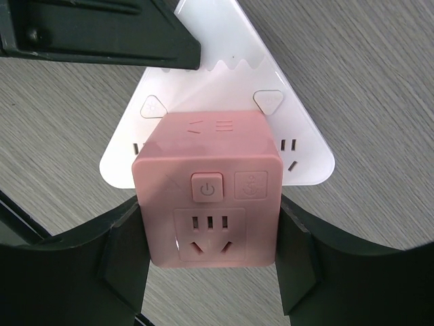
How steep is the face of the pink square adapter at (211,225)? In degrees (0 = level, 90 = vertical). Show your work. Normal (right, down, forward): (-0.03, 0.40, -0.92)
Up: (-0.05, 0.26, -0.96)
Result: 9°
